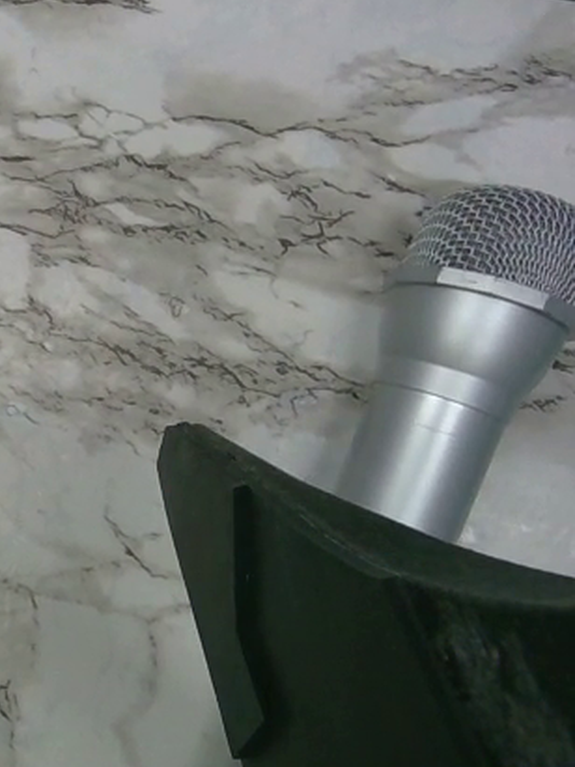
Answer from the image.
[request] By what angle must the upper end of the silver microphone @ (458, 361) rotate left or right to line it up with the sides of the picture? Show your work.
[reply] Ends: upper (515, 187); lower (403, 524)
Result: Turn it 18 degrees left
